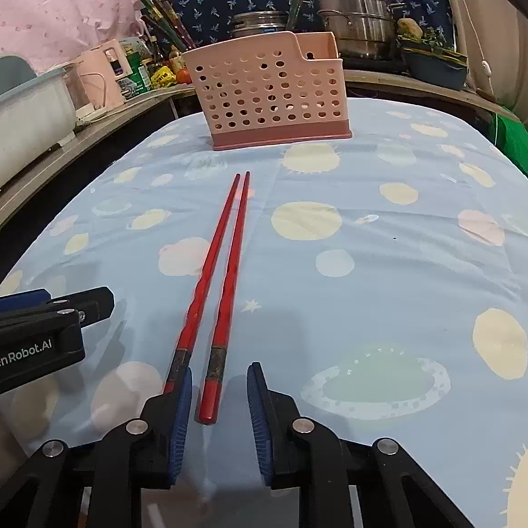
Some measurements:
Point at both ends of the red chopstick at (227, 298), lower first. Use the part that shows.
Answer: (206, 424) and (248, 172)
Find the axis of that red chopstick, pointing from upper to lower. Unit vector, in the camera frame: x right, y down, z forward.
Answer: (-0.04, 0.69, -0.73)
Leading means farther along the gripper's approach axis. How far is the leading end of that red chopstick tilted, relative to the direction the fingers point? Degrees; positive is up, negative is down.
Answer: 37
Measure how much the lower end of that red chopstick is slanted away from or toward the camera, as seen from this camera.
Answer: 50 degrees toward the camera
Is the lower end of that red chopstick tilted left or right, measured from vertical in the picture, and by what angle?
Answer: 9 degrees left
